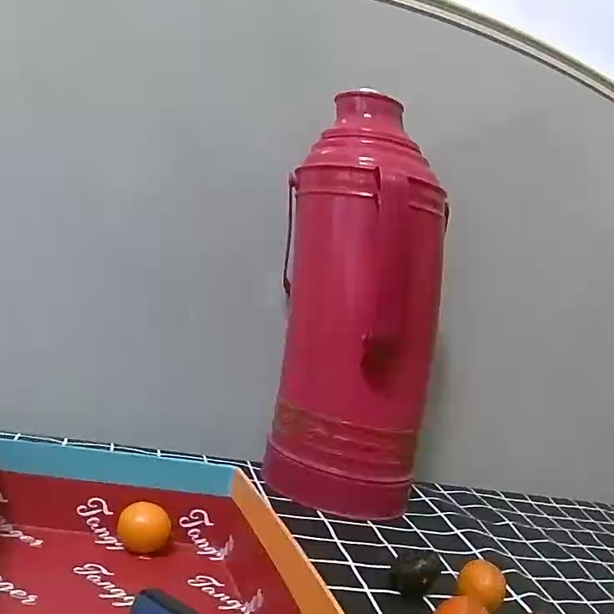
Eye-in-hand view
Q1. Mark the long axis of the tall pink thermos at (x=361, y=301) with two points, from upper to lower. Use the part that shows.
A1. (x=362, y=88) and (x=327, y=513)

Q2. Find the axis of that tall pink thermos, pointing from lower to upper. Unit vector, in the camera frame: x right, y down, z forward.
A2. (0.12, -0.99, -0.03)

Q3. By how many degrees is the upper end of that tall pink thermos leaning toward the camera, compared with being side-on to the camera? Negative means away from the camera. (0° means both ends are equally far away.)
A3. 0

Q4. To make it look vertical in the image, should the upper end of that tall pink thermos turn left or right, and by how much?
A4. turn it left by 5 degrees

